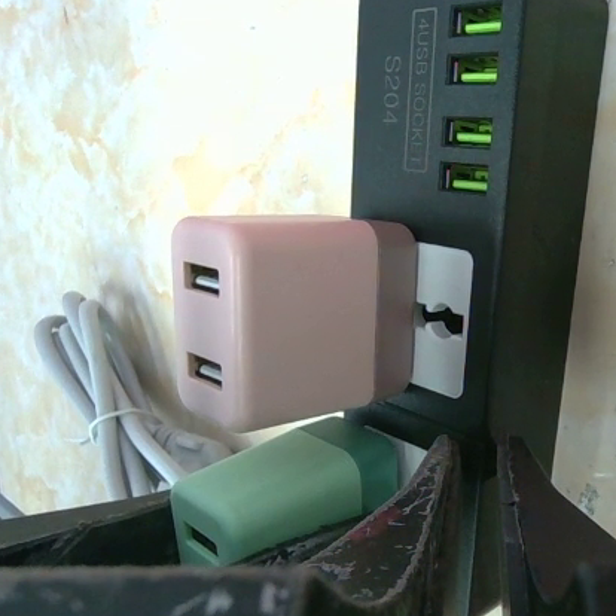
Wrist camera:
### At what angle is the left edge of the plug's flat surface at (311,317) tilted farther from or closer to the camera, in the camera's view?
31° closer

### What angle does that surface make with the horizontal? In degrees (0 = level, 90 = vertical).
84°

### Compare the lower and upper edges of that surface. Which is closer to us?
Upper

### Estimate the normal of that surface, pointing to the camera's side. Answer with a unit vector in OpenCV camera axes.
(0.51, 0.15, -0.85)

